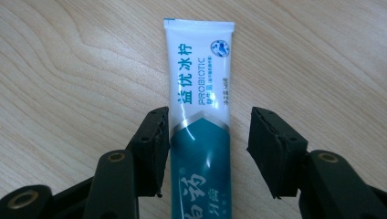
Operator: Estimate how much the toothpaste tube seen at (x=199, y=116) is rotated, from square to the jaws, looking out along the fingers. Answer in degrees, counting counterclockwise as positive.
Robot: 1
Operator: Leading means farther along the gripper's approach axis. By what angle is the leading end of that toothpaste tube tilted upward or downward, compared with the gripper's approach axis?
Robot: upward by 58 degrees
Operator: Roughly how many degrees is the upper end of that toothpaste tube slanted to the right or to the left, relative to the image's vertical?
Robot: to the left by 1 degree
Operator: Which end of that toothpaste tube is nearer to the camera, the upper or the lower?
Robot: the lower end
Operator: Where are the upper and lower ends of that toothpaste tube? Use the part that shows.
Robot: (x=198, y=17) and (x=201, y=218)
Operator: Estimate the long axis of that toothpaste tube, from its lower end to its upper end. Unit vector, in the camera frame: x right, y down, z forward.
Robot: [-0.01, -0.97, 0.24]
